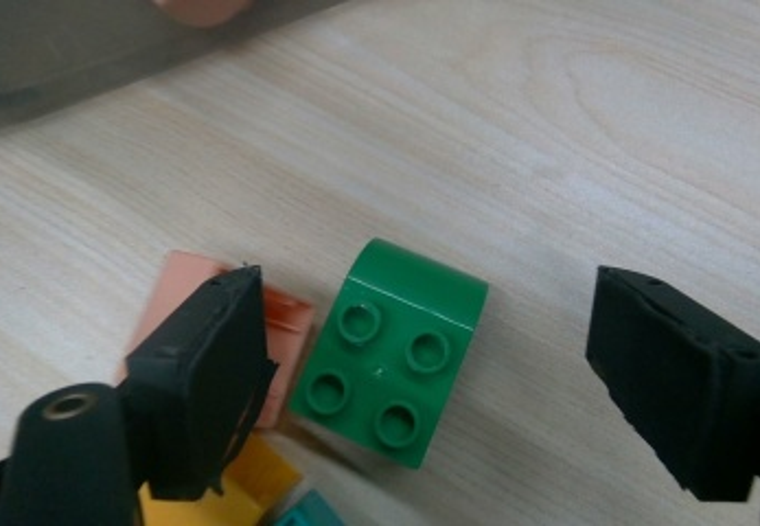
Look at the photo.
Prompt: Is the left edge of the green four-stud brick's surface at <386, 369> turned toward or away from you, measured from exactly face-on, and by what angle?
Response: 6 degrees away

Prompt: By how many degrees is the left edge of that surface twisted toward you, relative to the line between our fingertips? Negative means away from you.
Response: -6

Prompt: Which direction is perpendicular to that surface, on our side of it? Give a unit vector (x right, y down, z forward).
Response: (-0.11, -0.22, -0.97)

